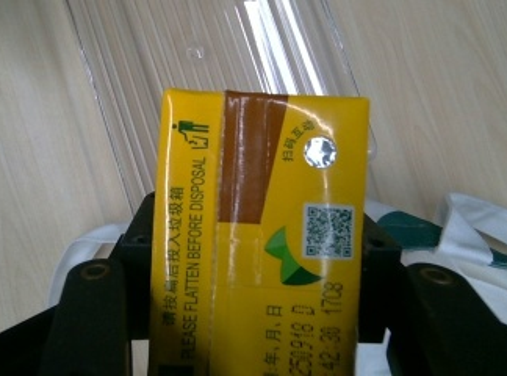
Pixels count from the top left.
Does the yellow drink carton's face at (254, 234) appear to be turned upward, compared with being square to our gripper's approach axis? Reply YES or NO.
YES
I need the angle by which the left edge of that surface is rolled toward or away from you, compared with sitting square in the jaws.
Away from me by 4 deg
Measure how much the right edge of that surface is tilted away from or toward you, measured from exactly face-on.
Away from me by 4 deg
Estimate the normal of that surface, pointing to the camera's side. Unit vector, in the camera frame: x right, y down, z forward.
x=0.07, y=0.00, z=-1.00
